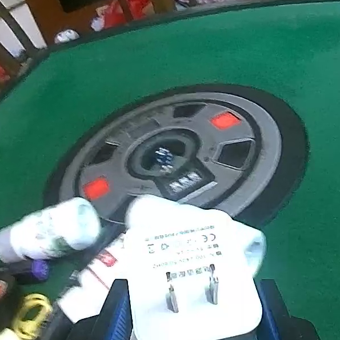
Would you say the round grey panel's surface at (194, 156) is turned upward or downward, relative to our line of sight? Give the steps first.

Normal (right, down, forward): (-0.30, -0.73, -0.61)
Result: Up

